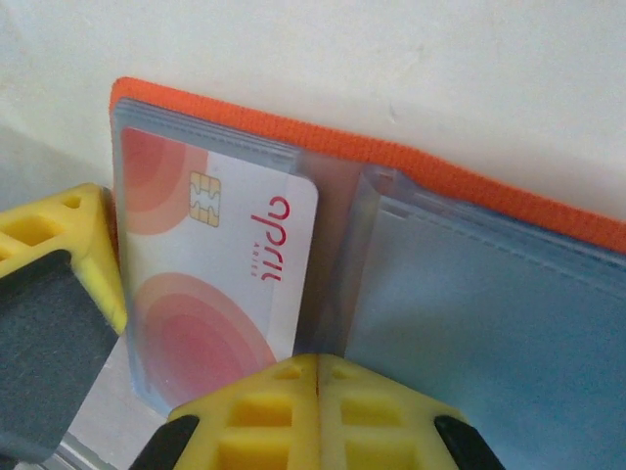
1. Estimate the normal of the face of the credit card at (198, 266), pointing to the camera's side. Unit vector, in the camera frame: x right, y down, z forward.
x=-0.40, y=0.33, z=-0.86
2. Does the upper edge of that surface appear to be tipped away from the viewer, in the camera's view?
Nope.
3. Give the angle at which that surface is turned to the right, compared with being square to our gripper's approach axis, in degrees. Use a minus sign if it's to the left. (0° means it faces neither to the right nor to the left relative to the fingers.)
-23
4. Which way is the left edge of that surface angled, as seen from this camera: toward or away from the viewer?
Away.
